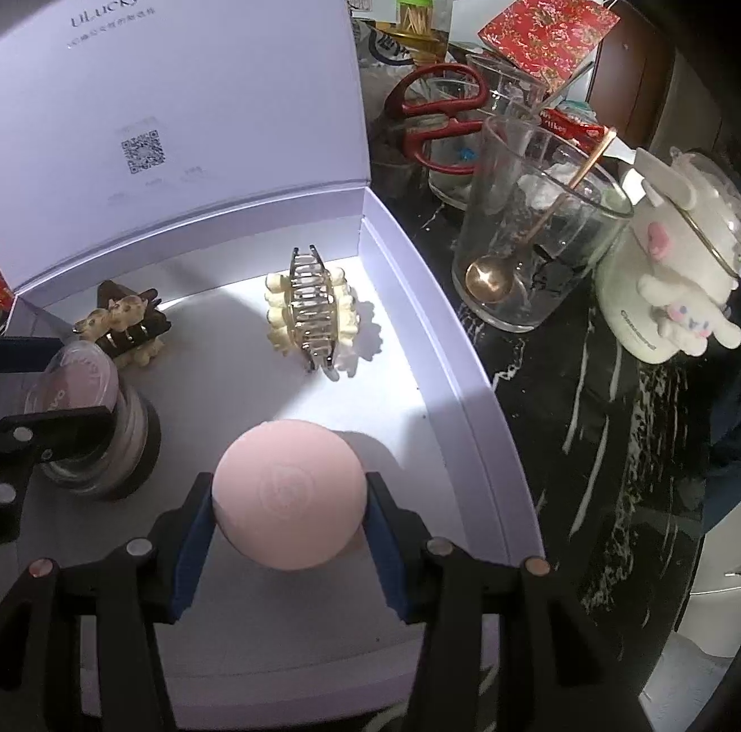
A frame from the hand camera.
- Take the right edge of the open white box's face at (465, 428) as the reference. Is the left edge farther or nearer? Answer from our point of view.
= Farther
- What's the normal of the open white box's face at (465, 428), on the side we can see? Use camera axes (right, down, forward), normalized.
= [-0.93, 0.18, -0.33]
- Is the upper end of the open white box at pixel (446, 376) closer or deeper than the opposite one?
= Deeper
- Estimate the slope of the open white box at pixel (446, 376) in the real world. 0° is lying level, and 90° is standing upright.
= 1°
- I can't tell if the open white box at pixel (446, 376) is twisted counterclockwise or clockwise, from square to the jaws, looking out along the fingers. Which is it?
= Counterclockwise
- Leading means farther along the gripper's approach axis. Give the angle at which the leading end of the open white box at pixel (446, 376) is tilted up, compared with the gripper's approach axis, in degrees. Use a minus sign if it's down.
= 48
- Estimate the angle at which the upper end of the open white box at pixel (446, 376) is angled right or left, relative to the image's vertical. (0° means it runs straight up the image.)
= Left by 24°
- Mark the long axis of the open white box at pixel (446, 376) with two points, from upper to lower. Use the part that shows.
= (349, 200) and (512, 565)
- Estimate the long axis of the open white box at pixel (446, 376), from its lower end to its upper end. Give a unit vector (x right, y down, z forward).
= [-0.32, -0.84, 0.43]
